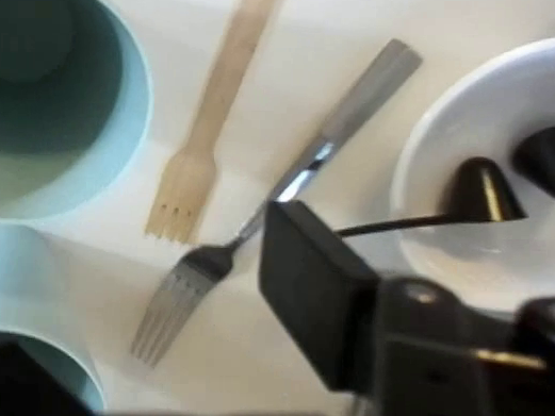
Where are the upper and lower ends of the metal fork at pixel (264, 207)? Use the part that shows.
(414, 50) and (128, 350)
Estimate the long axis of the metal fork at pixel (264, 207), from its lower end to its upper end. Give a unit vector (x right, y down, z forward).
(0.66, -0.73, -0.18)
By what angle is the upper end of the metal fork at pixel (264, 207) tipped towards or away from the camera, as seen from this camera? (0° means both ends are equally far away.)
11 deg towards the camera
